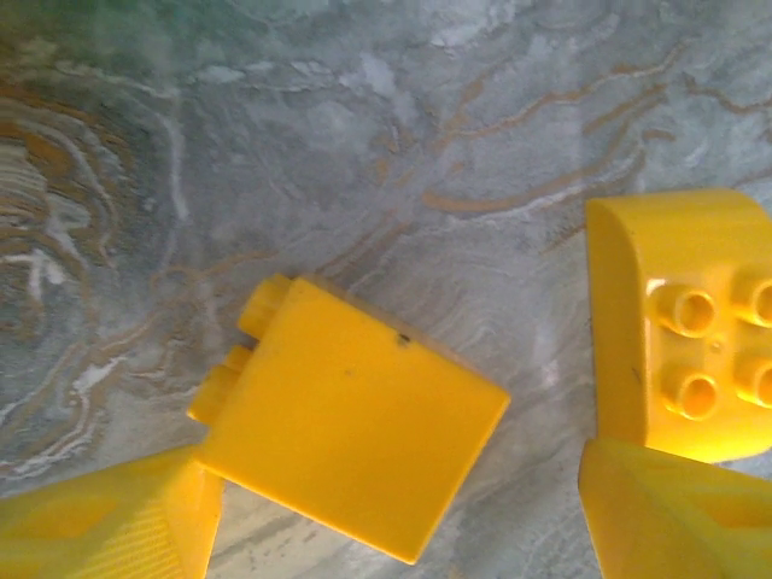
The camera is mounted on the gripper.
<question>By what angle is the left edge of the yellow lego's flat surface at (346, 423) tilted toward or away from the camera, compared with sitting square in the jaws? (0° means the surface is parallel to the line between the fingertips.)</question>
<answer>3 deg toward the camera</answer>
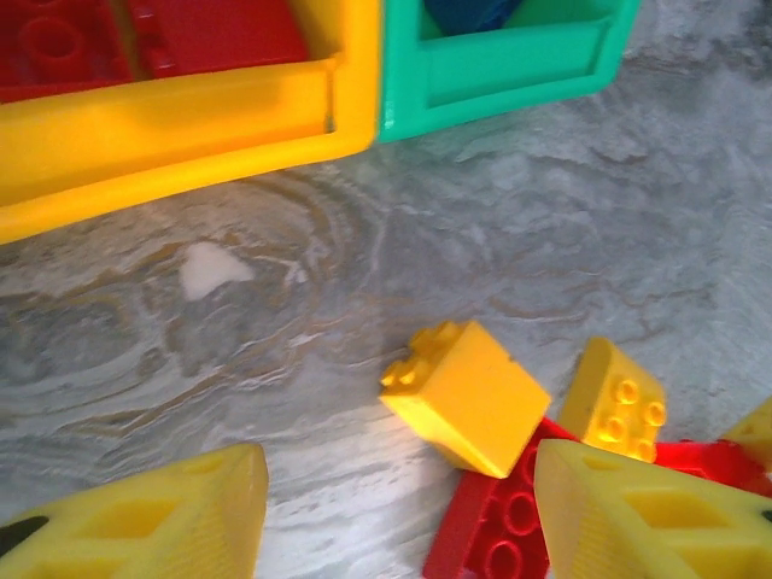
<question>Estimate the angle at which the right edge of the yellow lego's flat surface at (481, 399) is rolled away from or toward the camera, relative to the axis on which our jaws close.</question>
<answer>23 deg away from the camera</answer>
